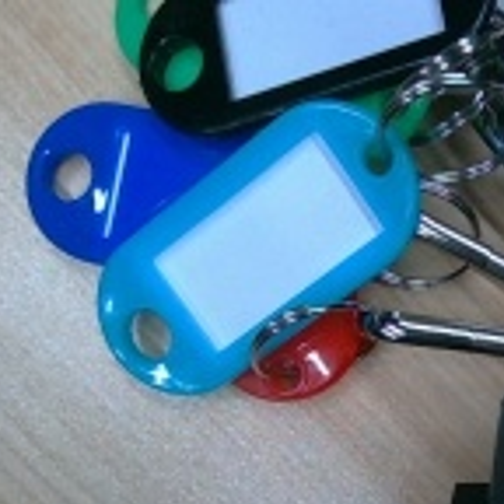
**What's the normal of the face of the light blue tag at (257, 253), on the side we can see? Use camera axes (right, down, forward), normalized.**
[-0.46, 0.00, -0.89]

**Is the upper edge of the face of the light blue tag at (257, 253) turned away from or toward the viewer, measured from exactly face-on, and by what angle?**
0 degrees

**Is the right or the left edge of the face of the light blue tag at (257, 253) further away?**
left

